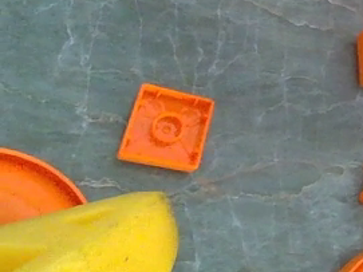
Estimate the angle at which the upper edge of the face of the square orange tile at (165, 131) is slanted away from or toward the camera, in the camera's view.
8° away
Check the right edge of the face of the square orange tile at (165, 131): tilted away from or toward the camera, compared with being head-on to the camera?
Away
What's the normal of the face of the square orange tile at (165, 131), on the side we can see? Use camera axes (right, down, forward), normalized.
[0.20, -0.13, -0.97]
